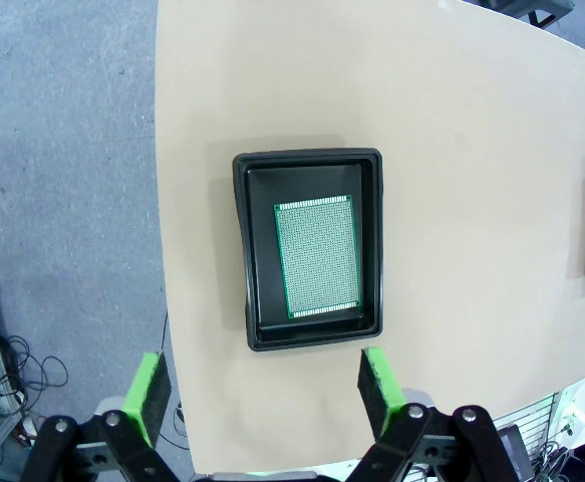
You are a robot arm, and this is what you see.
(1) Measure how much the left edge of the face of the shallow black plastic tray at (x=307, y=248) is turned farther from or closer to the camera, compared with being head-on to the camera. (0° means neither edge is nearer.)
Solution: 12 degrees closer to the camera
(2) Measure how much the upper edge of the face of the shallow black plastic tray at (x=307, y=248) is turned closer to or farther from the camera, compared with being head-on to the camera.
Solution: 11 degrees closer to the camera
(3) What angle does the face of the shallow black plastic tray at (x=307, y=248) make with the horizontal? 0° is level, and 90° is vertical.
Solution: 1 degree
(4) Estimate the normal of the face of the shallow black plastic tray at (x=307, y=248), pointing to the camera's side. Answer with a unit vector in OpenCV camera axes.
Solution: [0.16, 0.17, -0.97]
